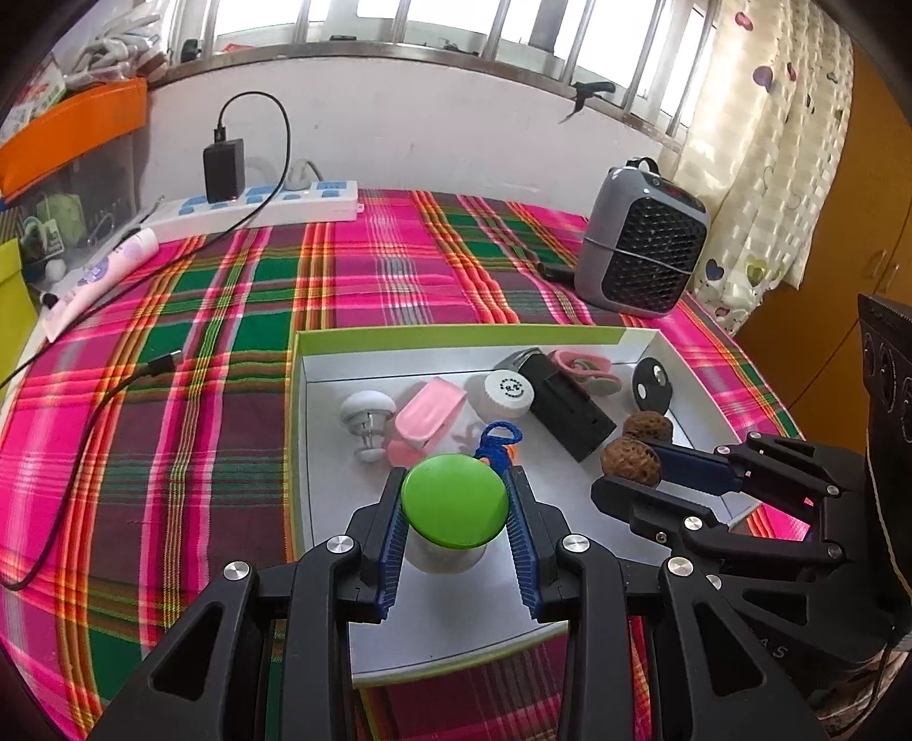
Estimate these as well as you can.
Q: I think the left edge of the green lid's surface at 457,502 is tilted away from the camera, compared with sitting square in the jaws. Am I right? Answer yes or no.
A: no
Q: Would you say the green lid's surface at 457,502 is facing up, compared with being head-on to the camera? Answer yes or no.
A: yes
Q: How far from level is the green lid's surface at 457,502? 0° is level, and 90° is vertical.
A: 2°
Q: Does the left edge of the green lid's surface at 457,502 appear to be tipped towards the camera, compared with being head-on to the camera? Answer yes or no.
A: yes
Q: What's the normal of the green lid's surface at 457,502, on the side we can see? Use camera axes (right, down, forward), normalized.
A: x=0.17, y=-0.71, z=-0.69
